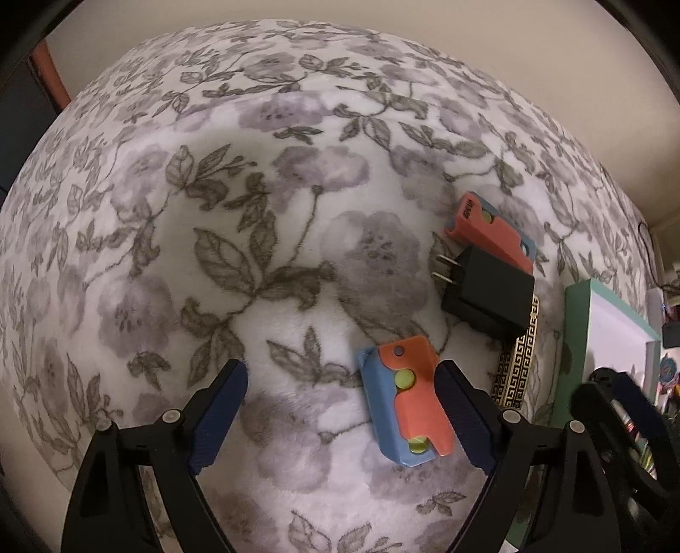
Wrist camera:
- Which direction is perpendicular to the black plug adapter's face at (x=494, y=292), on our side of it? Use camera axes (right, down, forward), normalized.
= [0.01, -0.32, -0.95]
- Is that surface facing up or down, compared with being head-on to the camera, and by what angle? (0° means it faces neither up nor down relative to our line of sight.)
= 18 deg up.
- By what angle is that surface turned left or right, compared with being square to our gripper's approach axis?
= 0 deg.
